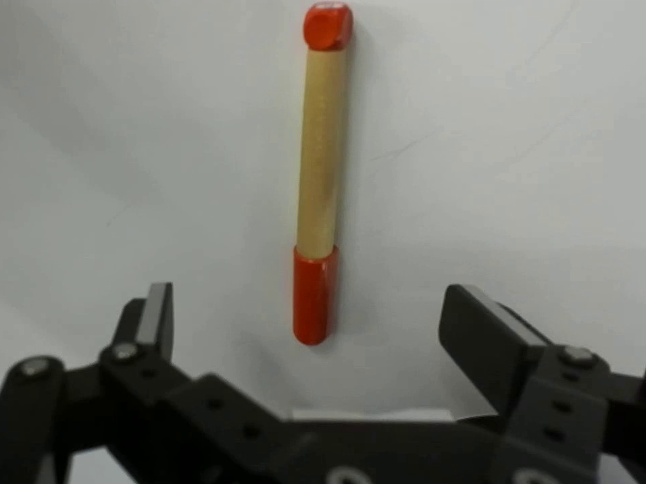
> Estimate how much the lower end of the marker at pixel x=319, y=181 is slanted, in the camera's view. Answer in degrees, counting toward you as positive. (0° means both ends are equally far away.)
-29
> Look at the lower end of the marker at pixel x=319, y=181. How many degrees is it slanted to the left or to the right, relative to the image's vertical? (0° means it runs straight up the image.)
to the left by 3°
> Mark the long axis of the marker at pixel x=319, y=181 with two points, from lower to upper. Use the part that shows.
x=310, y=344 and x=329, y=2
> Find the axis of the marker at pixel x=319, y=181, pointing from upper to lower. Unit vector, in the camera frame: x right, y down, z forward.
(-0.05, 0.84, 0.54)
